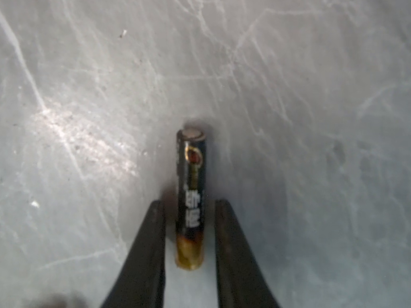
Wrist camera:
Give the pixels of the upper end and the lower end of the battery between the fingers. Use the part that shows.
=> (192, 128) and (190, 270)
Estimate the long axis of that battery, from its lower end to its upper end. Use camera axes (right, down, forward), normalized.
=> (0.02, -0.93, -0.36)
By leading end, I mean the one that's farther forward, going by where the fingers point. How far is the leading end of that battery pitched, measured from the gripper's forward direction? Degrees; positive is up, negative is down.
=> 66
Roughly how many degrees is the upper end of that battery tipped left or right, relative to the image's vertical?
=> right by 1 deg
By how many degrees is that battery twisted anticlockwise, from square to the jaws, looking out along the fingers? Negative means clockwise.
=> -1
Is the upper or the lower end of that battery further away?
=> lower
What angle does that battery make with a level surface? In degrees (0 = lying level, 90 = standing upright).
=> 3 deg
